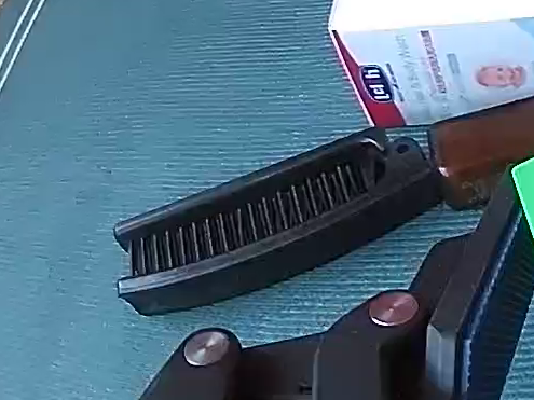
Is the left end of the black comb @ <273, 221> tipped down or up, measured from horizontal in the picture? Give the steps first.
Ends: left <114, 283>; right <435, 156>
Result: Down
